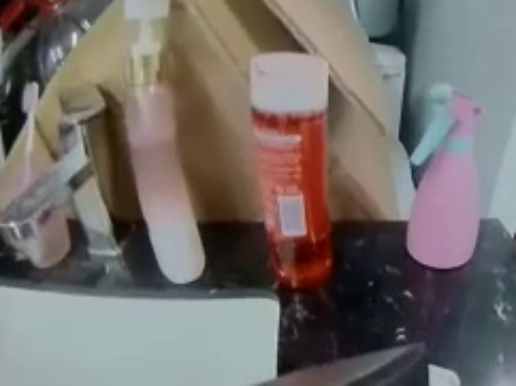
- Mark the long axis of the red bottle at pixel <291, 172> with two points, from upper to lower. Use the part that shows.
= <289, 52> and <307, 289>
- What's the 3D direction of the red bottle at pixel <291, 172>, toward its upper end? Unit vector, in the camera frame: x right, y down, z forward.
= x=-0.13, y=-0.86, z=-0.49
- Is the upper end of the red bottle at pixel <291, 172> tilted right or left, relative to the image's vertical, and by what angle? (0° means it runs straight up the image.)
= 4 deg left.
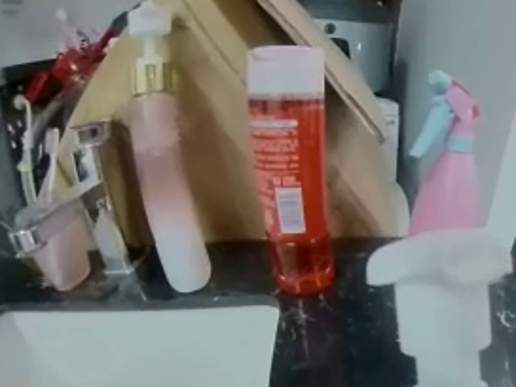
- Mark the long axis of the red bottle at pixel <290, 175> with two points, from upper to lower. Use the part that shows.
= <286, 46> and <308, 294>
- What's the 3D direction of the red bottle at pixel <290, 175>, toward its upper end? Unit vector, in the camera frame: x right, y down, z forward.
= x=-0.15, y=-0.93, z=-0.33
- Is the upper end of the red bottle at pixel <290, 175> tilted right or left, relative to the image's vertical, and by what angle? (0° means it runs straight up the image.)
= 5 deg left.
